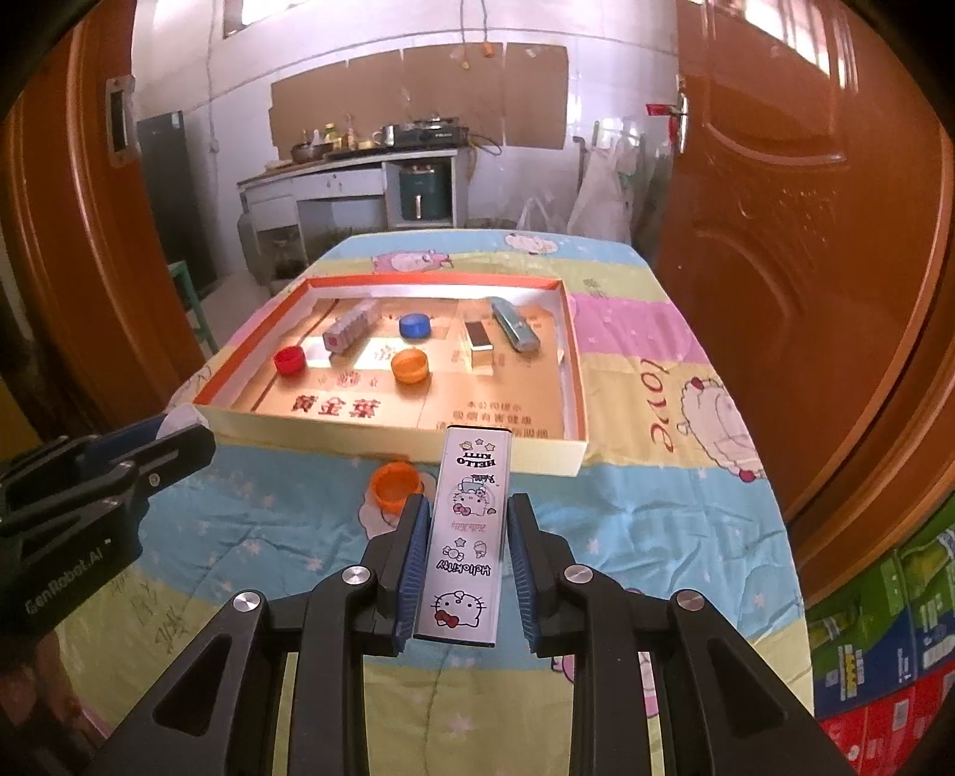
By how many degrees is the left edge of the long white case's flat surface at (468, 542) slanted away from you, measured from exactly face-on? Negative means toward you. 2
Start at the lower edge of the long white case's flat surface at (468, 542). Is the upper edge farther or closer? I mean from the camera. farther
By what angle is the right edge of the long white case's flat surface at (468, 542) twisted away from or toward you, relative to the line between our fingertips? 1° toward
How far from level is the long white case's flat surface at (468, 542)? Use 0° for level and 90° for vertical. 9°
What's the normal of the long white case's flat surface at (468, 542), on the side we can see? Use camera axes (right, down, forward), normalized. [-0.01, -0.64, -0.77]
